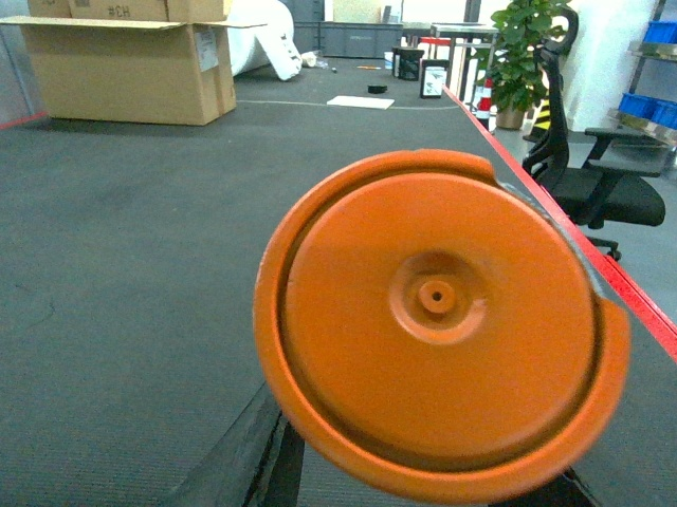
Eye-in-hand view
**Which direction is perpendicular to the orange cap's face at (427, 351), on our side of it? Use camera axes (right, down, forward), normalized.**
(-0.06, 0.04, -1.00)

